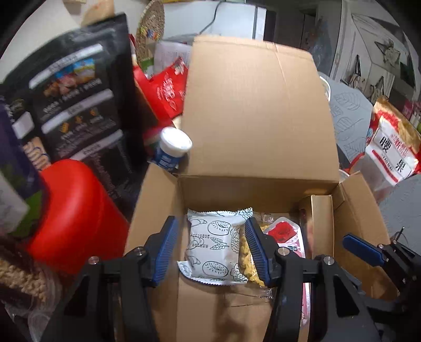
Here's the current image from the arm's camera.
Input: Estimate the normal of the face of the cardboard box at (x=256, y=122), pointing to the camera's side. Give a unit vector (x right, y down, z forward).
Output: x=0.03, y=-0.12, z=-0.99
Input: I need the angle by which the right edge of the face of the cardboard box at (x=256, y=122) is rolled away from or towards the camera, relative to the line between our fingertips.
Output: away by 1 degree
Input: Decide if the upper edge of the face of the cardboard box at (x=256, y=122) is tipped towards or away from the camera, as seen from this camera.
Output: away
